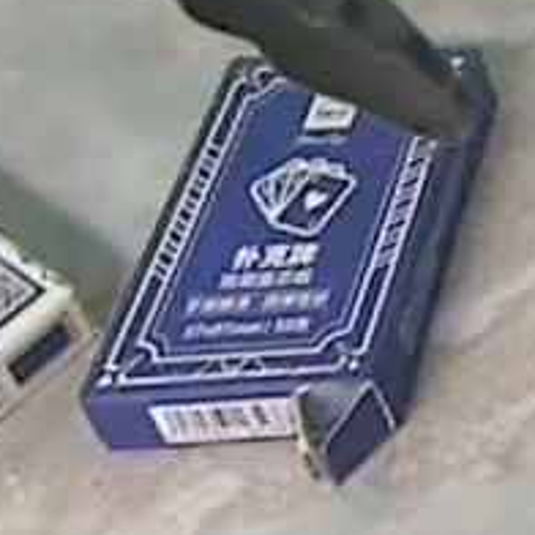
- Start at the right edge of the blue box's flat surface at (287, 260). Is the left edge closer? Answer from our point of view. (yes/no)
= no
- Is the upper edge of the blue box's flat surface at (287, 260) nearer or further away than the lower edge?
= further away
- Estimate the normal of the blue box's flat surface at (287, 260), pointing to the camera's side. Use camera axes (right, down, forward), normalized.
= [-0.28, -0.60, -0.75]
